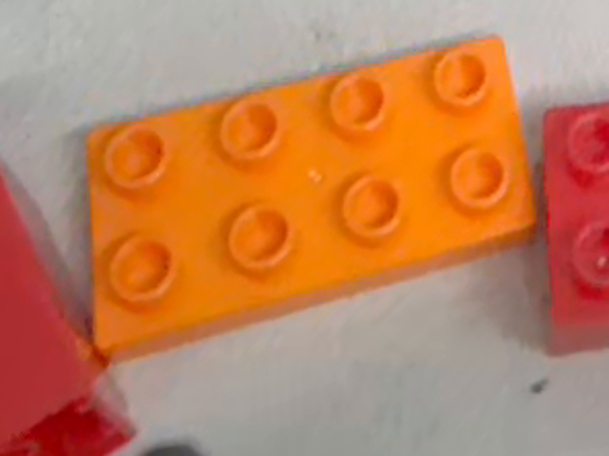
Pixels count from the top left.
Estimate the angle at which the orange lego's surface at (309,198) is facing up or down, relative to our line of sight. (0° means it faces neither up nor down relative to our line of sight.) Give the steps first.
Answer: Normal (right, down, forward): (-0.11, -0.31, -0.94)
Result: 19 degrees up
